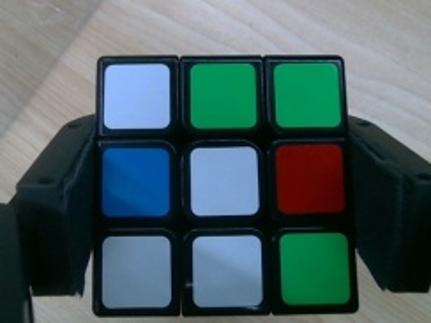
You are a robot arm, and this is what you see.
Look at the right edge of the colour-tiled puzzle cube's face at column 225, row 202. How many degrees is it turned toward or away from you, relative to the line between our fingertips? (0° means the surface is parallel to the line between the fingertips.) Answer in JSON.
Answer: {"direction": "toward", "degrees": 1}
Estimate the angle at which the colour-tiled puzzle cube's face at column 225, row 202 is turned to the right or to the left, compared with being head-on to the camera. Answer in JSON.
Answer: {"direction": "right", "degrees": 6}
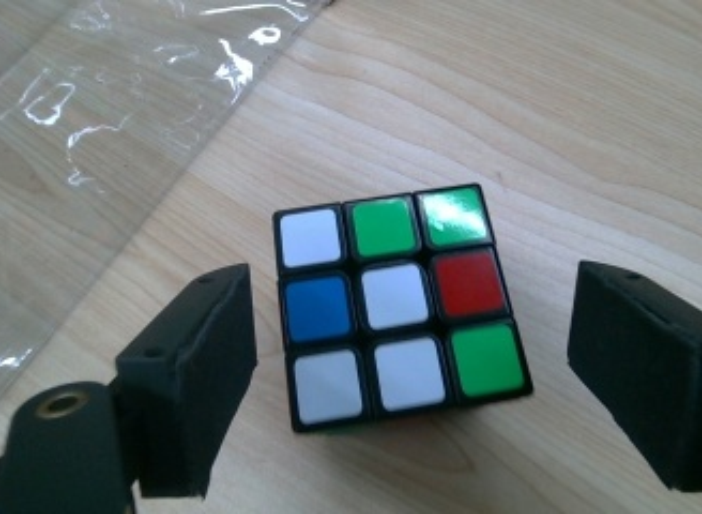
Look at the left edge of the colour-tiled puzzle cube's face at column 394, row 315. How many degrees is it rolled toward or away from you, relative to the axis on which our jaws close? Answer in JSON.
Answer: {"direction": "away", "degrees": 1}
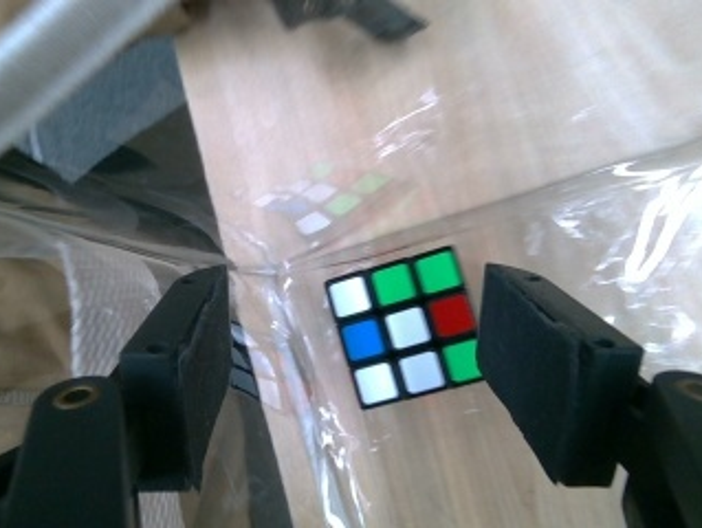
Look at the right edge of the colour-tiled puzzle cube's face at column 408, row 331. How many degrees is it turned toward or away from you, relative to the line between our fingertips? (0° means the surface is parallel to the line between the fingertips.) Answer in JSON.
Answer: {"direction": "toward", "degrees": 12}
